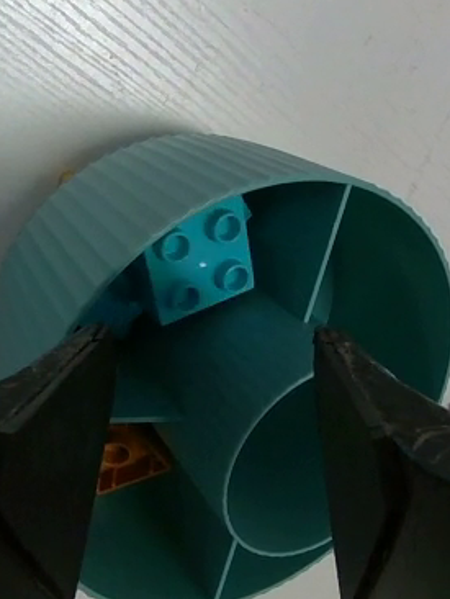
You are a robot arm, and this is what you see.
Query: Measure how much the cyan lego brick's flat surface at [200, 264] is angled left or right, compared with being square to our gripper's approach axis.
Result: right by 34 deg
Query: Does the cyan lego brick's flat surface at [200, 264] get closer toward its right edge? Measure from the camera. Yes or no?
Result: no
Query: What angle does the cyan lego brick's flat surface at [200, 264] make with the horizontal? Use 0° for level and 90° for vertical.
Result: 1 deg
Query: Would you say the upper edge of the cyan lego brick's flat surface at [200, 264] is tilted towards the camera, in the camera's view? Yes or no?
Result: yes
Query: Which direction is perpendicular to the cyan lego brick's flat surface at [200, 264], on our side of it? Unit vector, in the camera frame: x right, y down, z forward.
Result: x=0.48, y=0.37, z=-0.79
